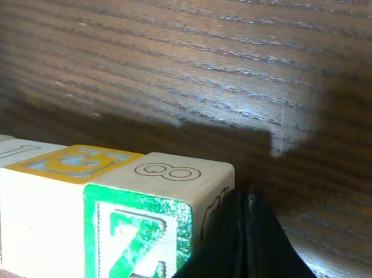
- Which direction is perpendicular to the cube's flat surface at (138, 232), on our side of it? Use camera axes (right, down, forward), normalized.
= x=-0.40, y=0.21, z=-0.89
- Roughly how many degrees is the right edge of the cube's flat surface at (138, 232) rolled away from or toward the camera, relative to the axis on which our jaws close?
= 15° toward
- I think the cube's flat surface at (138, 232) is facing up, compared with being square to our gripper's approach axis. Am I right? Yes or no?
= Yes
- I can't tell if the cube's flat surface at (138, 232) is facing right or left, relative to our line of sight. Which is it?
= Left
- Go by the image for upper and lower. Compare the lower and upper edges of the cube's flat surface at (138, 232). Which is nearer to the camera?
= Upper
